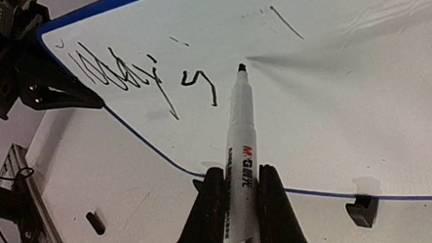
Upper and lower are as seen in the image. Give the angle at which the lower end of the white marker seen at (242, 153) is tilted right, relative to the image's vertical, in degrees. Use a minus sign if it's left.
0

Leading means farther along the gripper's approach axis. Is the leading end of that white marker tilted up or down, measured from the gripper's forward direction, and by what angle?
down by 3 deg

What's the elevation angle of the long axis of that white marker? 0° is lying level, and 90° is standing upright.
21 deg

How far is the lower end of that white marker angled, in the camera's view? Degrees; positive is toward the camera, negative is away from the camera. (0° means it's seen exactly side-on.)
46

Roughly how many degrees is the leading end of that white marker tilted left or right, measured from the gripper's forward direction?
0 deg

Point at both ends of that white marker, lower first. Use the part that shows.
(242, 242) and (241, 64)

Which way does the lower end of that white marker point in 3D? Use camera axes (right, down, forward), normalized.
(-0.06, 0.67, -0.74)

